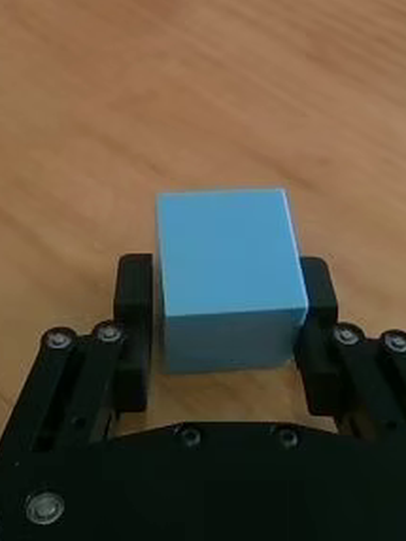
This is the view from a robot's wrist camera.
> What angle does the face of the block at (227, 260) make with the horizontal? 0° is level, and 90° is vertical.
3°
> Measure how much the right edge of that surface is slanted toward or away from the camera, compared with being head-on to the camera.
away by 3°
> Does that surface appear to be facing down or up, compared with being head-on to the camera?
up
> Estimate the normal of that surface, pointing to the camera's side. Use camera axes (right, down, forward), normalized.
x=0.01, y=-0.50, z=-0.86
